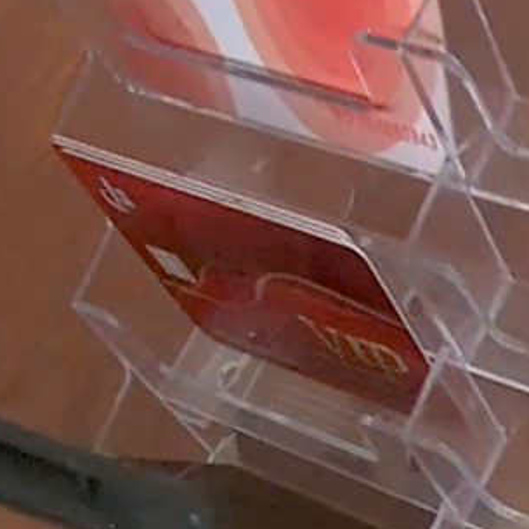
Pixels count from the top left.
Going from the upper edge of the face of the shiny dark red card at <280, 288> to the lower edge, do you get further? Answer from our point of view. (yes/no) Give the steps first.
Normal (right, down, forward): x=-0.60, y=0.71, z=-0.37
Result: Yes.
